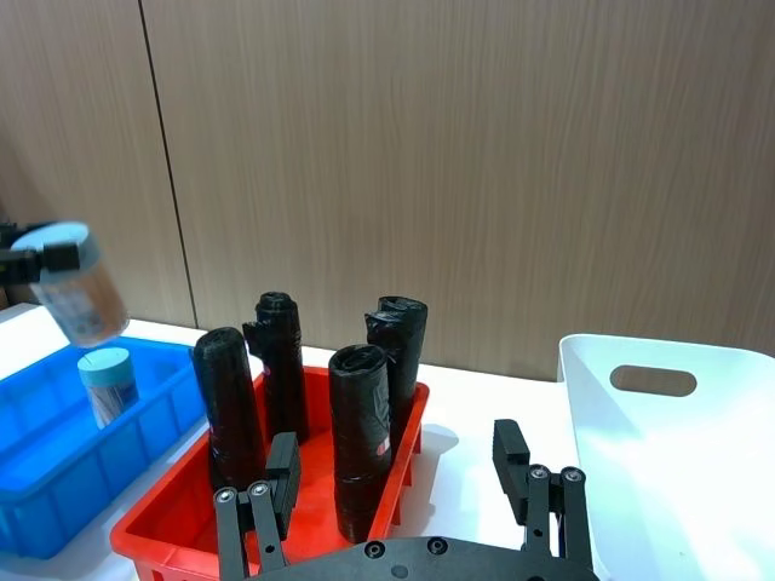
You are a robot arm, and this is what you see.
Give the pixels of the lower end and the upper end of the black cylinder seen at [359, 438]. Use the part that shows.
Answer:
[357, 542] and [360, 345]
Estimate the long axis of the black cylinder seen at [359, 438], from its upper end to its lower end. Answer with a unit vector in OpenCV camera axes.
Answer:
x=-0.03, y=0.93, z=0.36
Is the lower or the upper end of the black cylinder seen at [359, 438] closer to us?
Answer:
upper
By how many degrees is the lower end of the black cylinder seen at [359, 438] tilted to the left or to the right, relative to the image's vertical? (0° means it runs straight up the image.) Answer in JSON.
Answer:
{"direction": "left", "degrees": 1}
